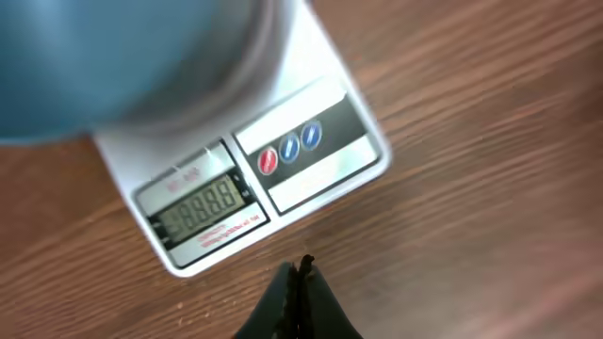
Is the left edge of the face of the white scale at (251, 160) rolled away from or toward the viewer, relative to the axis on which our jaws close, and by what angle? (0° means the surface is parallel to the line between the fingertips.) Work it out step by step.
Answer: Normal (right, down, forward): x=-0.09, y=0.09, z=-0.99
Line between the fingertips: x=1.00, y=0.01, z=0.00
Result: 5 deg away
